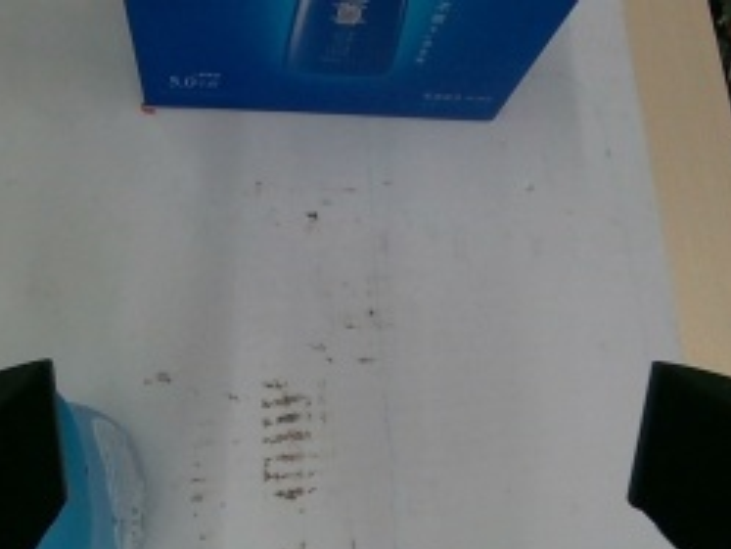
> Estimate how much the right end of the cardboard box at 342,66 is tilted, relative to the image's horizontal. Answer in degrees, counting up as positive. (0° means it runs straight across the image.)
-2
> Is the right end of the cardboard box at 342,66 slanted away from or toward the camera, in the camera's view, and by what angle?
Away by 7 deg
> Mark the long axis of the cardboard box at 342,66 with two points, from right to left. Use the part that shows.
560,74 and 132,61
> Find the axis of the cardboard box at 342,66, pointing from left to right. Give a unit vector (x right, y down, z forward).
(0.99, 0.02, 0.16)
